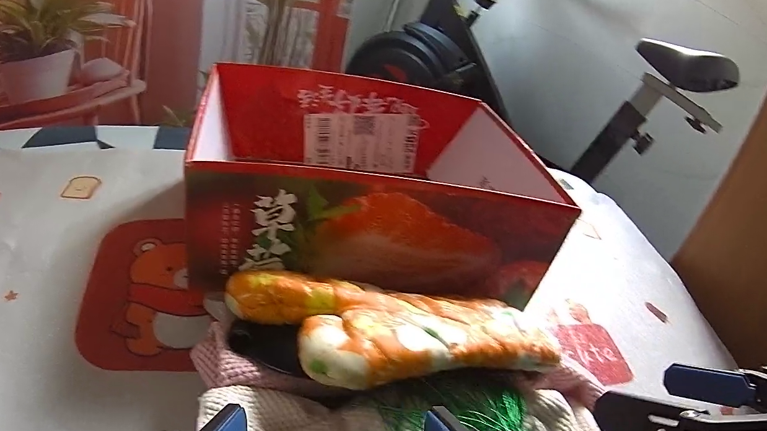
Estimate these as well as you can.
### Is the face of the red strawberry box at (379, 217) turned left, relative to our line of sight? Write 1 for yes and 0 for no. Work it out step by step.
Normal (right, down, forward): x=0.21, y=0.57, z=-0.80
Result: 0

